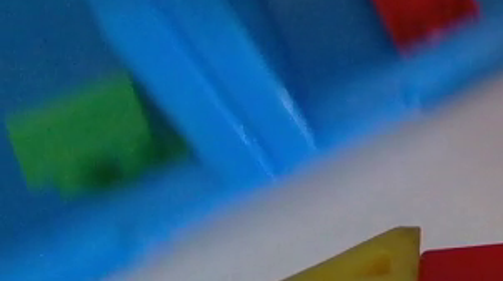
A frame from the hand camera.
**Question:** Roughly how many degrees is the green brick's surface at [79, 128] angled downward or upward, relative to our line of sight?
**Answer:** up by 7°

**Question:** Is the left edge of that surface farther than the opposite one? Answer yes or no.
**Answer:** yes

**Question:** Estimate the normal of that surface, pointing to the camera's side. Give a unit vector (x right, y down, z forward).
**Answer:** (-0.15, -0.09, -0.98)

